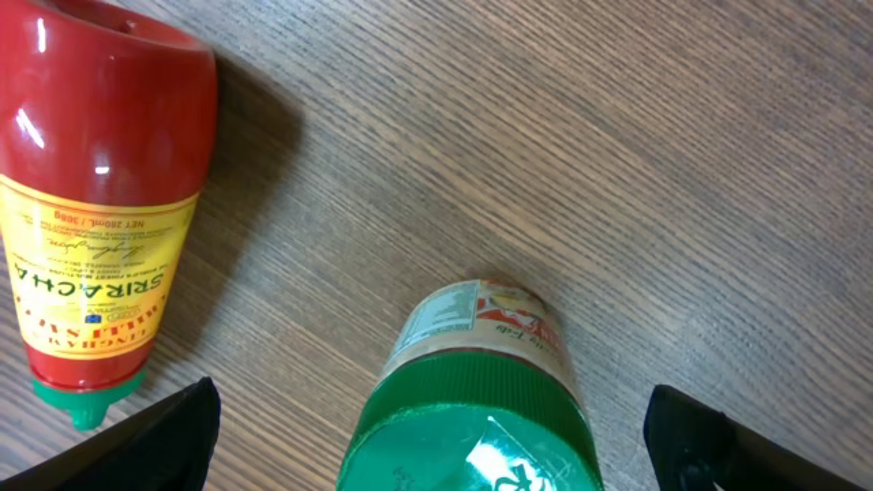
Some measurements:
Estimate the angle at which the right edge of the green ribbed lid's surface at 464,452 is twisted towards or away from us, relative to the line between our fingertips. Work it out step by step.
Normal (right, down, forward): [-0.11, 0.15, -0.98]
Line between the fingertips: [1.00, 0.01, 0.00]
Result: Towards by 7 deg.
